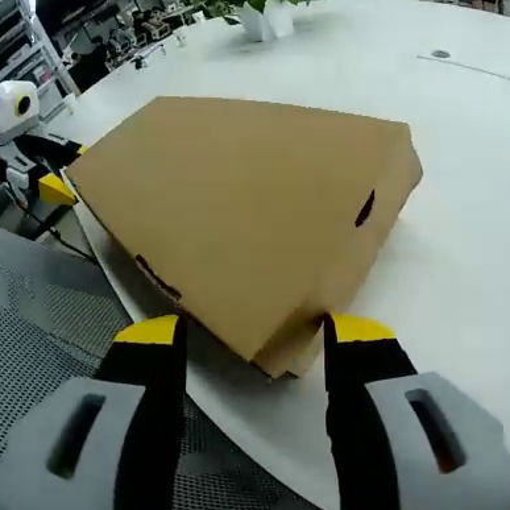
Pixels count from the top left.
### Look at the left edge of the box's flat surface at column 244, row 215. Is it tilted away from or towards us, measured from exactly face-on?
away from us

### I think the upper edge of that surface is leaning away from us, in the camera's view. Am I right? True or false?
true

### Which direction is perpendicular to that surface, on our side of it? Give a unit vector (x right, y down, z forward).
(-0.31, -0.49, -0.82)

